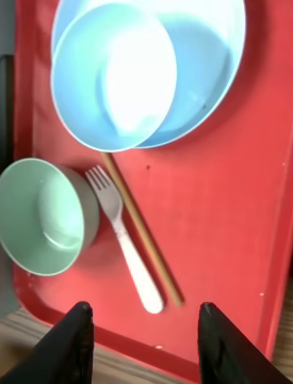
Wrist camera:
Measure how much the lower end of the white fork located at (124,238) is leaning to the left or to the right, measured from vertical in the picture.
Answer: 22° to the right.
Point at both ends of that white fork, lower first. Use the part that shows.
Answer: (156,314) and (95,166)
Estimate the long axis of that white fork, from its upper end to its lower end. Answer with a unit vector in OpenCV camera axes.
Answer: x=0.39, y=0.92, z=-0.04
